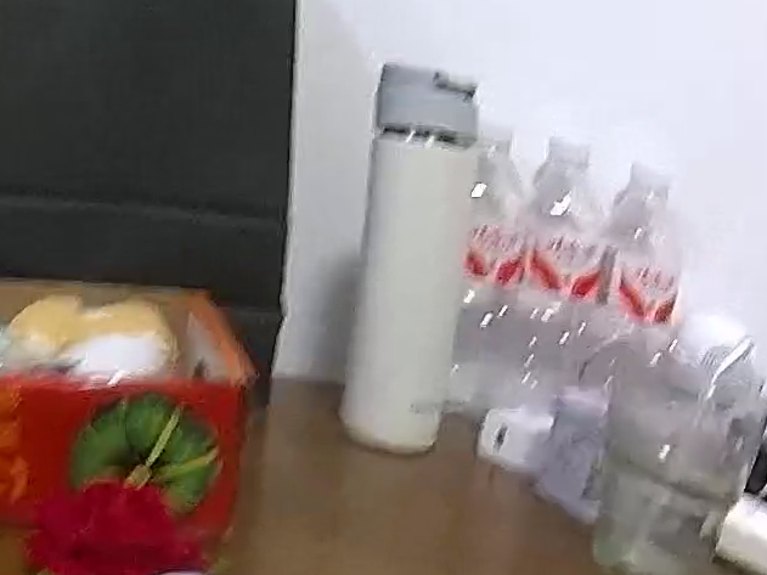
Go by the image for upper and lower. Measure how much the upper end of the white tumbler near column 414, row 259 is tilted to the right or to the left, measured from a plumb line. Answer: 1 degree left
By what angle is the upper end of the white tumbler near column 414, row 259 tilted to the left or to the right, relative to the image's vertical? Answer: 6 degrees right
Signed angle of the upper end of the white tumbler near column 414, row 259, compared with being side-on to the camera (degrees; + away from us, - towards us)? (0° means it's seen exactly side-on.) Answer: -3
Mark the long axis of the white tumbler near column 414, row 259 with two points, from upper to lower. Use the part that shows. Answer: column 428, row 69 and column 387, row 450
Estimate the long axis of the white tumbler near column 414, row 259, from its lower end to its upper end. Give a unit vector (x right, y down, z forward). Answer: x=0.15, y=-0.98, z=-0.09
